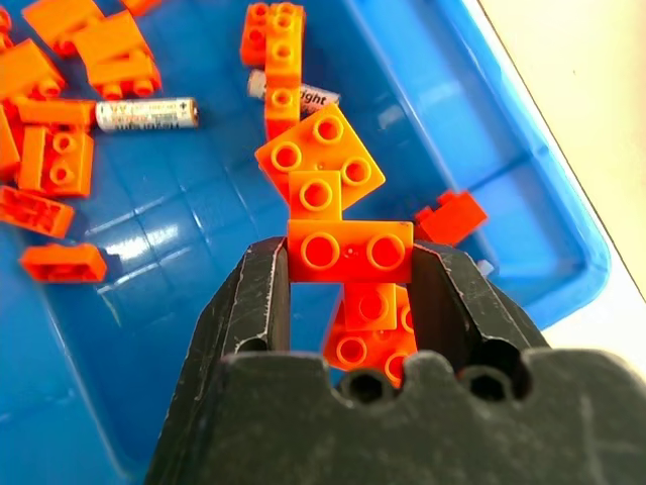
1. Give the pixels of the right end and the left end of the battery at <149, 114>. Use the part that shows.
<198, 112> and <96, 117>
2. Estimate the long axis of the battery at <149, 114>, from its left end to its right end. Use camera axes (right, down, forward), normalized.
x=0.99, y=-0.07, z=0.12
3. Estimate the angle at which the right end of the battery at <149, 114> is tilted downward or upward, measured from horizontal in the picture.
2 deg up
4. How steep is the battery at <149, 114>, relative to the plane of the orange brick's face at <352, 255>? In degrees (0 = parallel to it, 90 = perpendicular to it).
5 deg
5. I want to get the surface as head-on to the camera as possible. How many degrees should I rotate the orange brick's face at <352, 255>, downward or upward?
turn it 2 deg up
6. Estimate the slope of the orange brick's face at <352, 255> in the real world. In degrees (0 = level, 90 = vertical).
11 deg
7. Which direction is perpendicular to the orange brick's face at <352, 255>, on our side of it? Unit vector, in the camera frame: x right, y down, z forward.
x=0.03, y=0.01, z=-1.00
